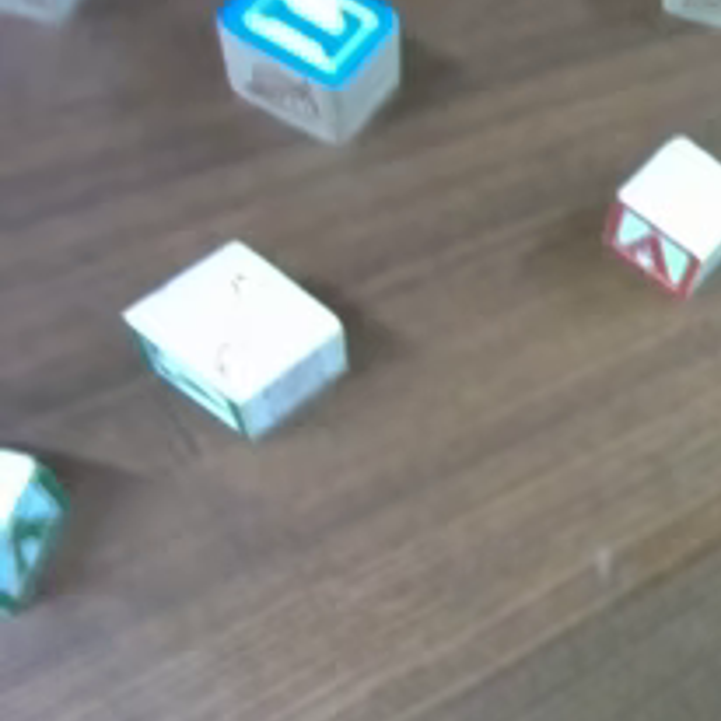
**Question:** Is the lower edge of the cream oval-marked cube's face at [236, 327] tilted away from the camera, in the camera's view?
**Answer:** Nope

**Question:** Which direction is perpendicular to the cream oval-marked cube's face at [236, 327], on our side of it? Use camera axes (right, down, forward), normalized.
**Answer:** [0.03, -0.31, -0.95]

